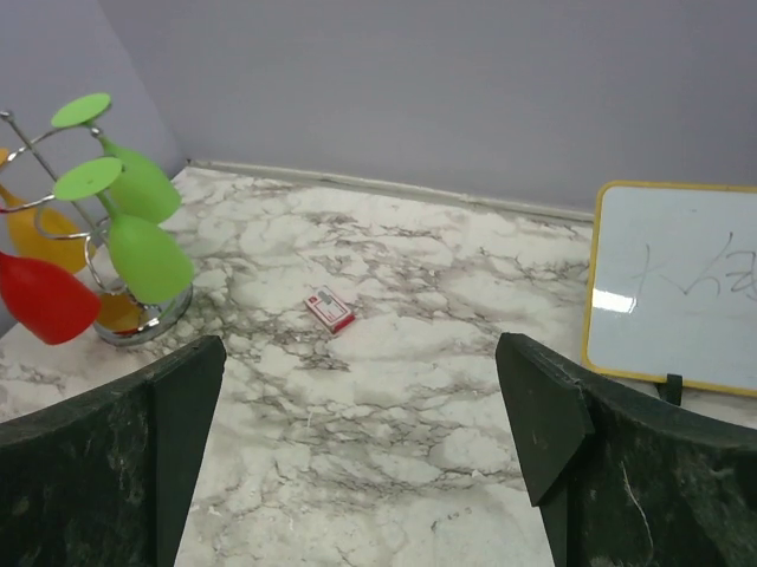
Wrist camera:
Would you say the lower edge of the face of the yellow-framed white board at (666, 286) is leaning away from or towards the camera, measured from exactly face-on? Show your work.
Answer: Normal (right, down, forward): x=-0.27, y=-0.14, z=-0.95
Result: Towards.
